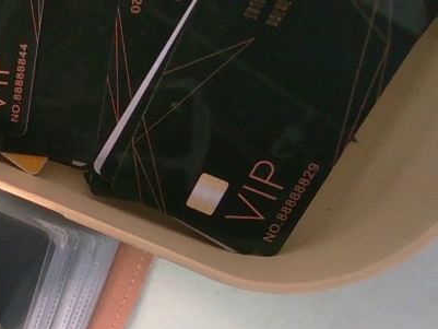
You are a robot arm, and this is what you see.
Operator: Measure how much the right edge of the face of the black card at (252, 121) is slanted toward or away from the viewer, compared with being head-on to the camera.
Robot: away by 8 deg
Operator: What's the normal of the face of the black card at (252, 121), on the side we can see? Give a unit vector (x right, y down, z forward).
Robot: x=0.08, y=0.09, z=-0.99
